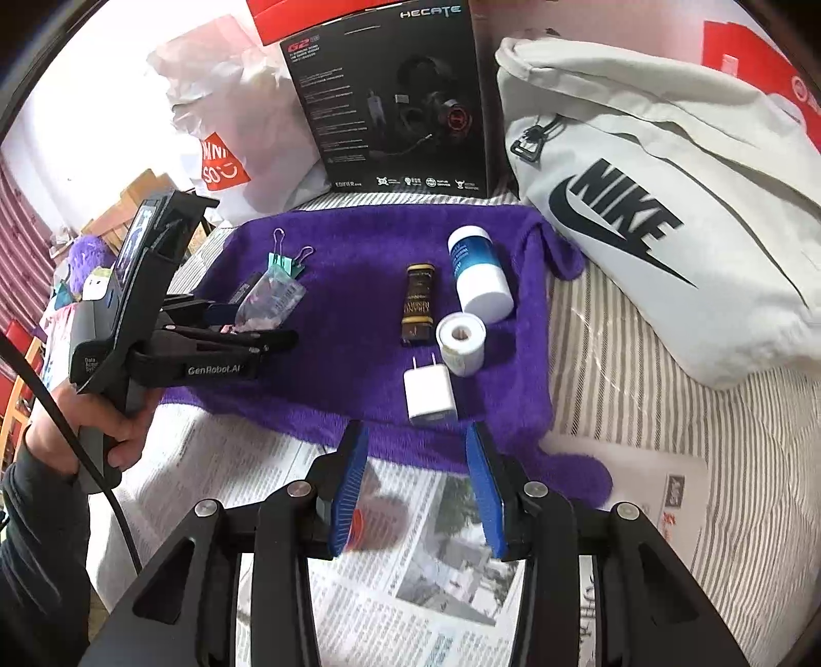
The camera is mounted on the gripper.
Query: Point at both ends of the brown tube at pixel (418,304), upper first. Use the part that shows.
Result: (421,263) and (415,346)
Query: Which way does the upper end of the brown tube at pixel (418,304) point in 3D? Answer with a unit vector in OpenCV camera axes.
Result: x=0.08, y=-0.82, z=0.56
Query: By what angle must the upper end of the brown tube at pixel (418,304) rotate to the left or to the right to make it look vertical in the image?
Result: turn it 5° to the left
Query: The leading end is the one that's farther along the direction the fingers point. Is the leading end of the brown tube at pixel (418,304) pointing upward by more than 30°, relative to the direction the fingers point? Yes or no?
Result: yes
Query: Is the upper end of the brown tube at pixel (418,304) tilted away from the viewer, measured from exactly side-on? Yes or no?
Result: yes
